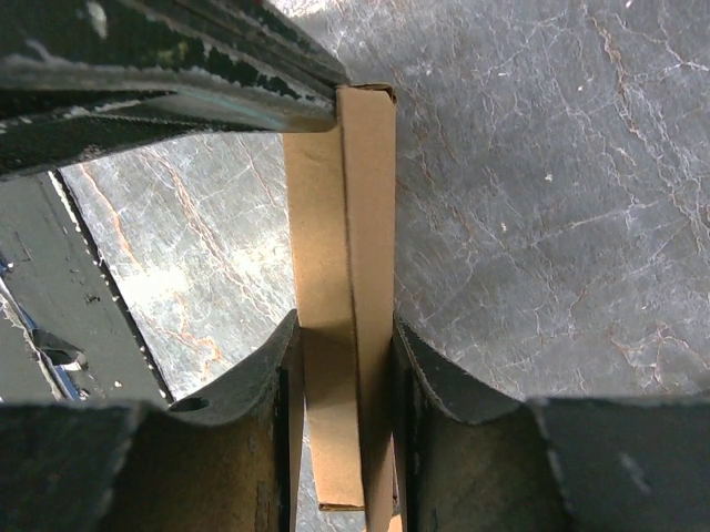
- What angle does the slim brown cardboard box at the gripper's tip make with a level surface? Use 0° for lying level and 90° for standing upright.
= 2 degrees
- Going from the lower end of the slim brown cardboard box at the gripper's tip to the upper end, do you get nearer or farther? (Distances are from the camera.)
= nearer
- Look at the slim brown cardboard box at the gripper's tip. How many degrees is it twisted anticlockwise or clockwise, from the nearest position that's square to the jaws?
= 0 degrees
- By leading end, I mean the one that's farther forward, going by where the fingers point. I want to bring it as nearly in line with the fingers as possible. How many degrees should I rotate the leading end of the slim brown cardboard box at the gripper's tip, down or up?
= turn it down by 63 degrees
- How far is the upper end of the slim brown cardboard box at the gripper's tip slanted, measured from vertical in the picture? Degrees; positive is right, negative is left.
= -1
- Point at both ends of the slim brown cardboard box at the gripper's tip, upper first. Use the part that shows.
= [343, 84] and [348, 531]
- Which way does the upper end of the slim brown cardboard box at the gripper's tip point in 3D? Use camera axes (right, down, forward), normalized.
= [0.00, -0.92, -0.39]
